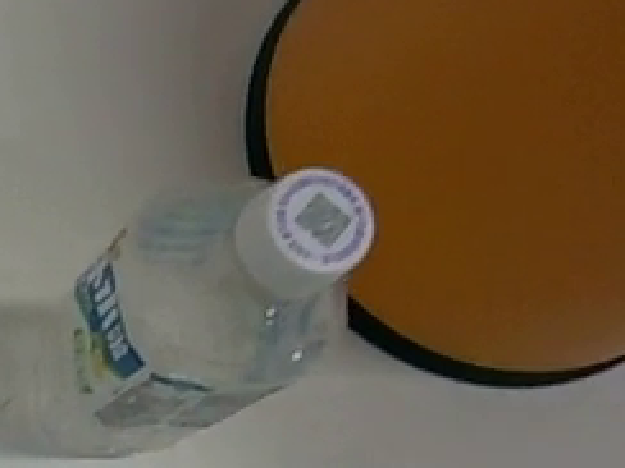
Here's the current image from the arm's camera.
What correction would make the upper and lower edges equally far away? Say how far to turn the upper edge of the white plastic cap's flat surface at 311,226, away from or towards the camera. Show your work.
Normal (right, down, forward): (0.45, -0.31, -0.84)
Result: Turn it towards the camera by 21°
